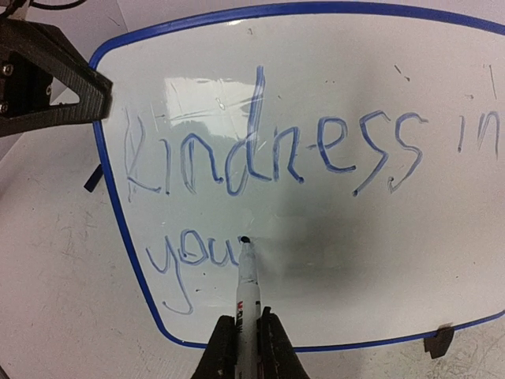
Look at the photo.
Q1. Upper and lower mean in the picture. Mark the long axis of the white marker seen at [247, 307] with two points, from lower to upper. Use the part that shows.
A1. [247, 378] and [247, 236]

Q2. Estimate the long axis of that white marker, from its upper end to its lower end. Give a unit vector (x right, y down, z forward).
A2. x=0.02, y=0.34, z=-0.94

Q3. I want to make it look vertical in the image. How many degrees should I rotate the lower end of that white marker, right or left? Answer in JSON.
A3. {"turn": "none", "degrees": 0}

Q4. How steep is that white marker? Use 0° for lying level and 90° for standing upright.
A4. 34°

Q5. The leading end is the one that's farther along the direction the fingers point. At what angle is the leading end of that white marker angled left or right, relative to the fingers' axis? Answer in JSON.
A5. {"direction": "none", "degrees": 0}

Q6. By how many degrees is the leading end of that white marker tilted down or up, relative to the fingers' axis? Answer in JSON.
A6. {"direction": "down", "degrees": 6}

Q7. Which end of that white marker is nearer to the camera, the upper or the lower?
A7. lower

